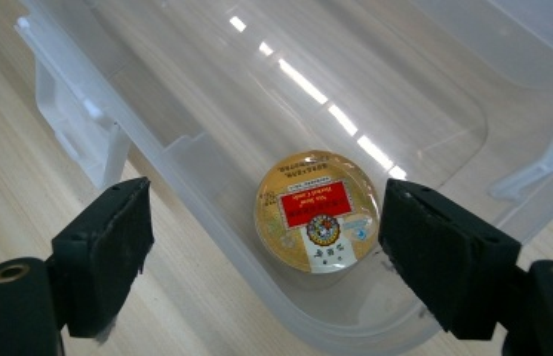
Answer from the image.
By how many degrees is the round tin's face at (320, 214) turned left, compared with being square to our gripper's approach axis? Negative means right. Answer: 6
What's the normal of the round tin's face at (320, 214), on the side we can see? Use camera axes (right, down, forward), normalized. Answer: [0.03, -0.21, -0.98]
